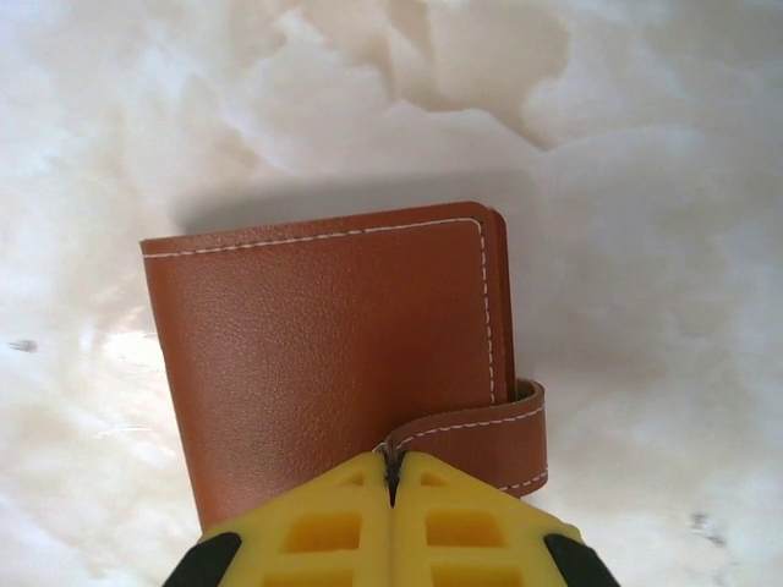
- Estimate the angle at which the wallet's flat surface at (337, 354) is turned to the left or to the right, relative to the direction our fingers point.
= 0 degrees.
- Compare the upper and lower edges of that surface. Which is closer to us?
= The upper edge.
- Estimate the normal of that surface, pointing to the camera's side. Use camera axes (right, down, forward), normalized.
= (-0.01, 0.21, -0.98)
